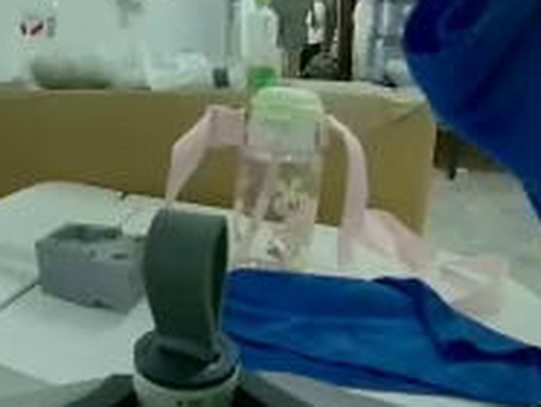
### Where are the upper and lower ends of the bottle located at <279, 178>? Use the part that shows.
<292, 87> and <265, 270>

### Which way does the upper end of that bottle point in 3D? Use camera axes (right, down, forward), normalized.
[0.15, -0.95, -0.28]

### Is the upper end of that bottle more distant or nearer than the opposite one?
nearer

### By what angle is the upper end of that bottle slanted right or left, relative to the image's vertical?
right by 9°

